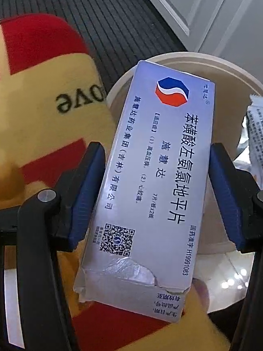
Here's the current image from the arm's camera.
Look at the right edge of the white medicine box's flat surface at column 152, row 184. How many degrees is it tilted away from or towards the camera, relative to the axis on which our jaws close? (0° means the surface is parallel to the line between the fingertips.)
away from the camera by 9°
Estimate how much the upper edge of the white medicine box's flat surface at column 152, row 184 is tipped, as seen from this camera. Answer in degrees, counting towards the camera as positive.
-10
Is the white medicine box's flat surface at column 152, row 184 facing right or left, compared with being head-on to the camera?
right
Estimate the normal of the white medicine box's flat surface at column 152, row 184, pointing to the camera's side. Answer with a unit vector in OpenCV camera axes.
x=0.08, y=-0.20, z=-0.98
